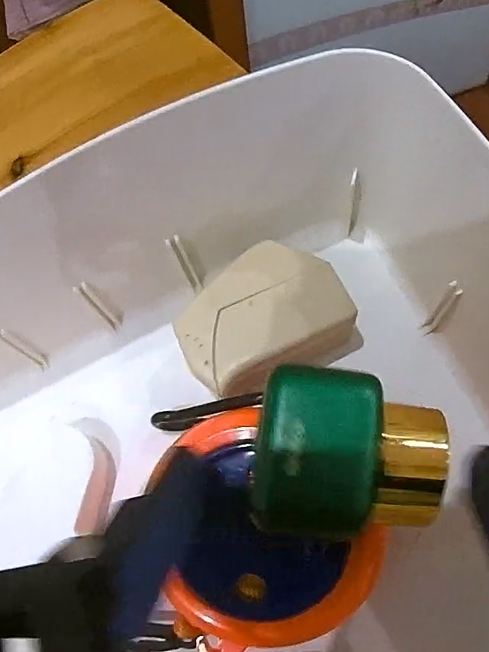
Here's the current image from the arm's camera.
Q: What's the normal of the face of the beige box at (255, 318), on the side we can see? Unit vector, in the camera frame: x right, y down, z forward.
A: [-0.12, -0.38, -0.92]
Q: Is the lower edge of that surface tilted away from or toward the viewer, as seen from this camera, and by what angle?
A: 23° toward the viewer
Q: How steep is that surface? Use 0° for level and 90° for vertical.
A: 1°
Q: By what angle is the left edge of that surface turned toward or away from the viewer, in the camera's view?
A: 6° away from the viewer
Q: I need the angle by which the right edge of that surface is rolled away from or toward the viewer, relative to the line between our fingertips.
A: 2° away from the viewer
